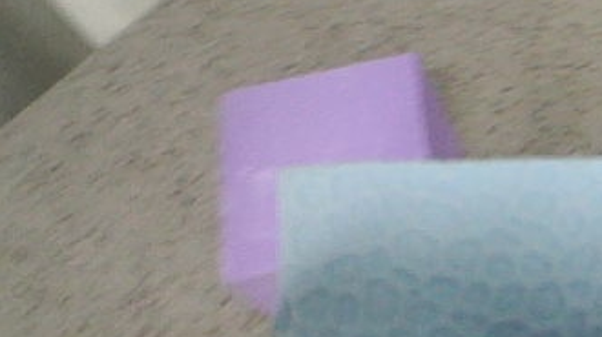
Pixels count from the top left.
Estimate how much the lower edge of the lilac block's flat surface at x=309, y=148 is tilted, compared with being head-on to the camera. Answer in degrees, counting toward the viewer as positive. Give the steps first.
Normal (right, down, forward): x=-0.35, y=-0.43, z=-0.83
Result: 28
